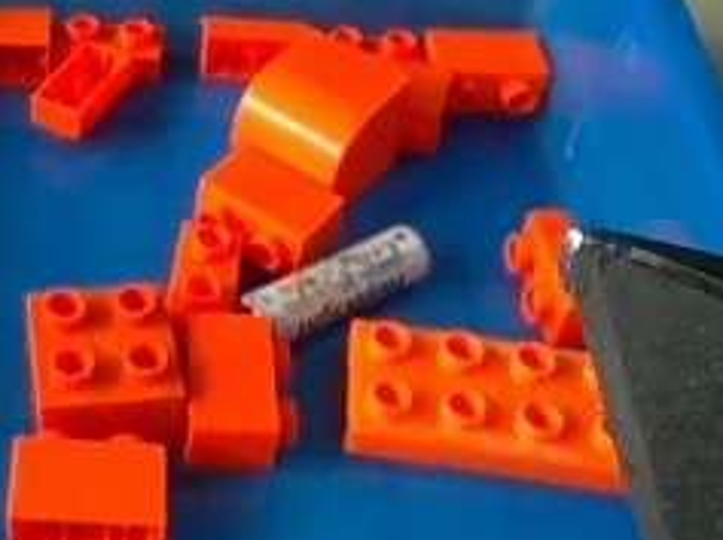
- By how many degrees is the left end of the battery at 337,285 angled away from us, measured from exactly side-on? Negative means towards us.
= -30
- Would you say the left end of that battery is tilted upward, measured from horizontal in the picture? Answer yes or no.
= No.
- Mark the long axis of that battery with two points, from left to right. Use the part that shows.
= 252,324 and 425,245
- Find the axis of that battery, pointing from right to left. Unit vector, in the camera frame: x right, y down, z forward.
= x=-0.78, y=0.37, z=-0.51
